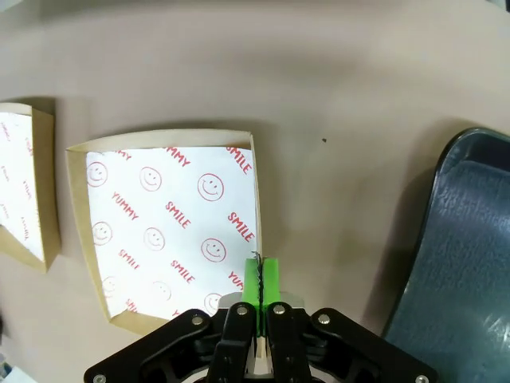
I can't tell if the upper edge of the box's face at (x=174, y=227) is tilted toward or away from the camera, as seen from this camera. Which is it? Toward
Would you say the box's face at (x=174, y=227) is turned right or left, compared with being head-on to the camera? Left
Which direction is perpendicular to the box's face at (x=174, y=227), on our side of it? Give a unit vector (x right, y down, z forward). (-0.19, 0.21, -0.96)
